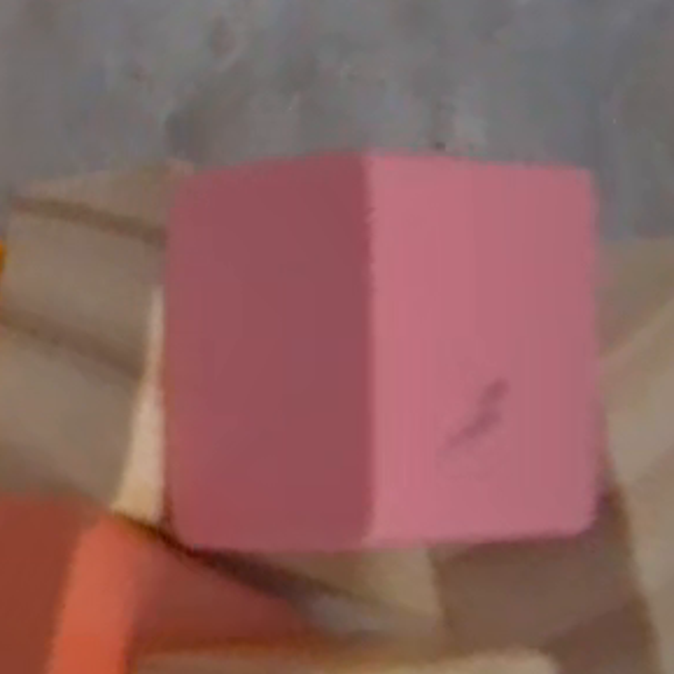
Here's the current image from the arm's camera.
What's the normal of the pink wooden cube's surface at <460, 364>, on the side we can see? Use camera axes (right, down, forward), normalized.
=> (0.88, -0.07, -0.47)
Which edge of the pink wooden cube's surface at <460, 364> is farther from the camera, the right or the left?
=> The right edge.
